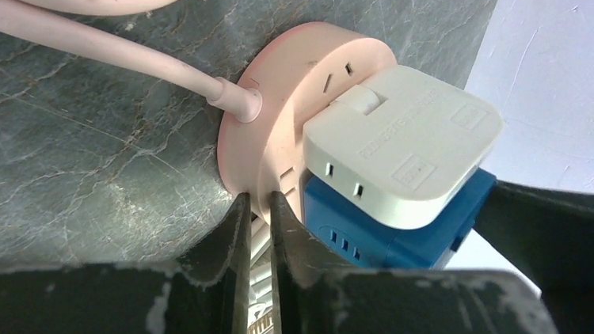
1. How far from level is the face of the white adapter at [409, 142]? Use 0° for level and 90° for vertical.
85°
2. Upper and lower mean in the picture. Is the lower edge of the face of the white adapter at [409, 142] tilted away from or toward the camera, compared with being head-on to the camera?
toward
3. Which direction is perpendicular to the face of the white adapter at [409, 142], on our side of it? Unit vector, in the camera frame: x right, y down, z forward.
(0.02, -0.64, -0.77)
